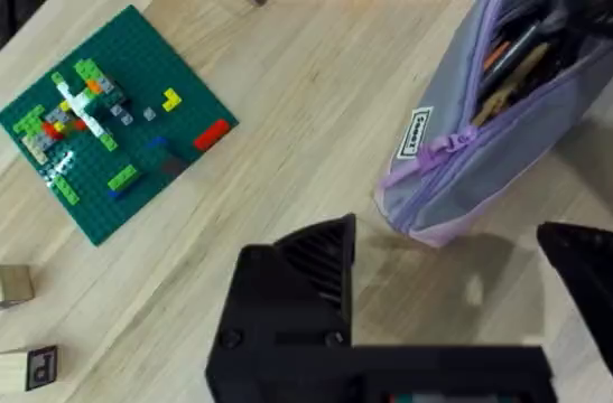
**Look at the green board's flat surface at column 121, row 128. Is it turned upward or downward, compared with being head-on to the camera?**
Up.

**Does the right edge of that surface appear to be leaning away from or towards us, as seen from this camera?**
Towards.

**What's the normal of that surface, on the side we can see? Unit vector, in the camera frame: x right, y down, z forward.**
(-0.17, -0.20, -0.97)

